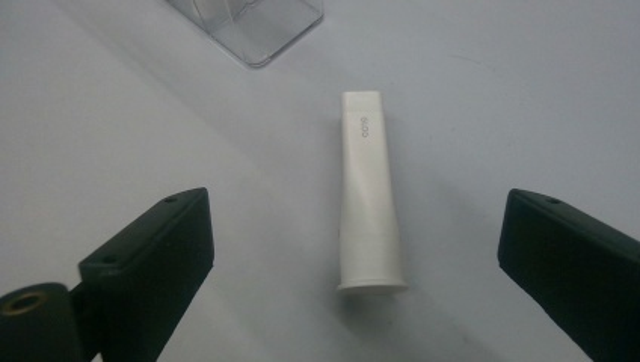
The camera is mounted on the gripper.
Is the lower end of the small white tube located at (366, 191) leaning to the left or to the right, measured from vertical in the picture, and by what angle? Right by 3°
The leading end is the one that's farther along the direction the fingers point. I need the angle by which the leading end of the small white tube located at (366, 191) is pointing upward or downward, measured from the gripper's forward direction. Up by 46°
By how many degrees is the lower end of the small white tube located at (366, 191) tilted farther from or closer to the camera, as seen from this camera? Closer by 27°
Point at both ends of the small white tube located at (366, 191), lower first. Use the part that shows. (371, 293) and (361, 91)
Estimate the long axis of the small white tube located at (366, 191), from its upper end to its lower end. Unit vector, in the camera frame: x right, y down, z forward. [-0.02, 0.90, -0.44]
